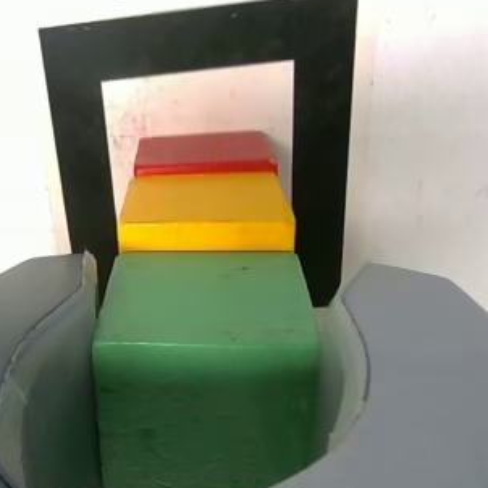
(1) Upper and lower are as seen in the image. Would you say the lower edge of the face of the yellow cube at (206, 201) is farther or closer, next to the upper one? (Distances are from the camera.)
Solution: Closer
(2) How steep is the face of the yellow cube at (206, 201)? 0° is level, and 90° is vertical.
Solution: 89 degrees
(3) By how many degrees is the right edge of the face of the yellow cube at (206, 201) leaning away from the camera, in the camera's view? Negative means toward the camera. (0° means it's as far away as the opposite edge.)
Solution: 2
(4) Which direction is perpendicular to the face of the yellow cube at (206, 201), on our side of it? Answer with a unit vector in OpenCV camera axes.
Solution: (0.04, -0.93, -0.36)
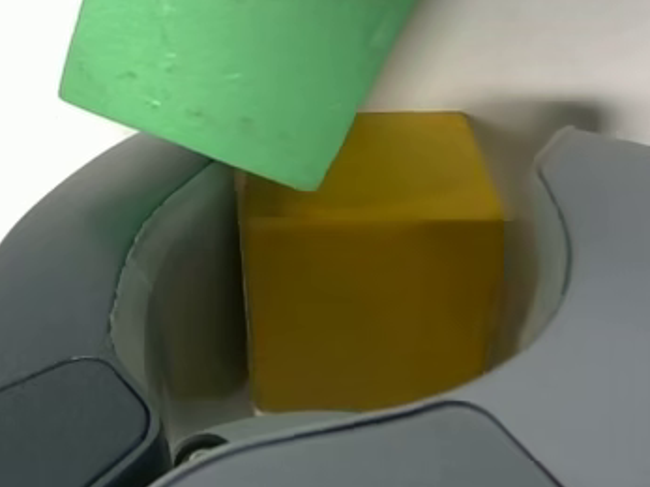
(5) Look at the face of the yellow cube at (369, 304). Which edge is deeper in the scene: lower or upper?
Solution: The lower edge
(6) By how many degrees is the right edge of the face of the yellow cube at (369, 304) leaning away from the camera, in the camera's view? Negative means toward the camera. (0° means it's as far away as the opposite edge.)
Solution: 7
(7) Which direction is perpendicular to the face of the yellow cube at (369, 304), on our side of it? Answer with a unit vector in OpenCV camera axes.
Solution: (0.05, 0.47, -0.88)
